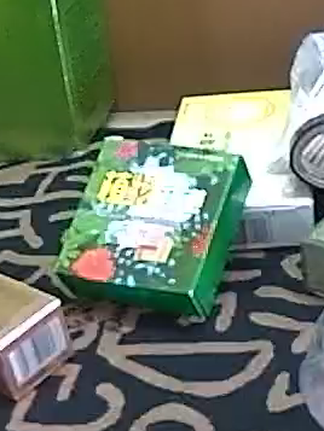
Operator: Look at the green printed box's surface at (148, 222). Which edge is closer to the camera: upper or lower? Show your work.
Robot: Normal (right, down, forward): x=-0.32, y=-0.49, z=-0.81
Result: Lower
